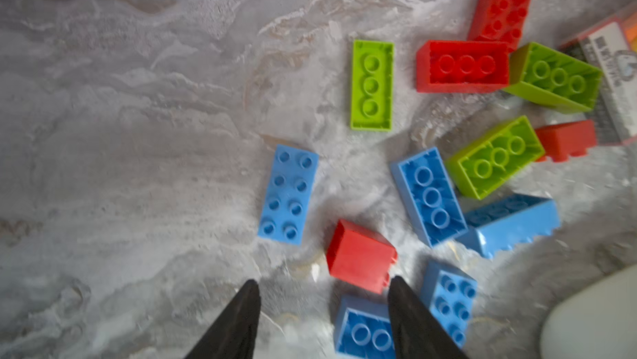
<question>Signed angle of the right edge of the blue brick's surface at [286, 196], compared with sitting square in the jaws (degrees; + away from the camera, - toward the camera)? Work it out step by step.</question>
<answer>Normal (right, down, forward): x=0.06, y=0.09, z=-0.99
Line between the fingertips: x=1.00, y=0.00, z=-0.01
Result: 4</answer>
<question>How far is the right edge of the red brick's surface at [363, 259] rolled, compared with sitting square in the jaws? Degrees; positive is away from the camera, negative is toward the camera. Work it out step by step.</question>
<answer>Normal (right, down, forward): x=0.03, y=0.09, z=-1.00
Line between the fingertips: x=1.00, y=0.00, z=-0.01
Result: 2</answer>
